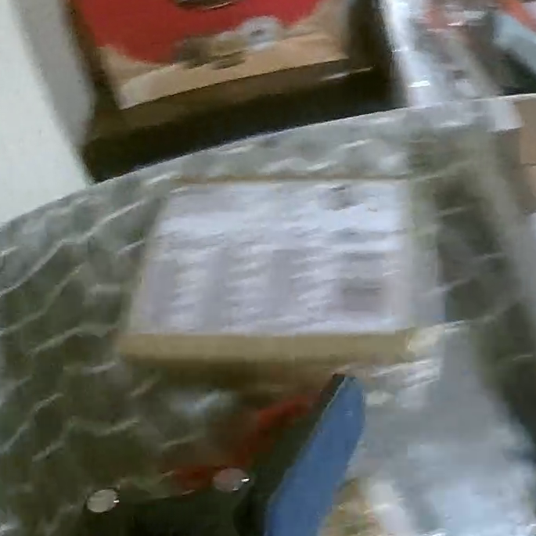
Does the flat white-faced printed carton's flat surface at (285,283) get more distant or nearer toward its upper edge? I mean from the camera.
More distant
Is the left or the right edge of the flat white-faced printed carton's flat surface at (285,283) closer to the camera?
Right
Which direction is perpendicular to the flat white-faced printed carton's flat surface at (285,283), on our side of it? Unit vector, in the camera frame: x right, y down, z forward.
[-0.25, -0.56, -0.79]
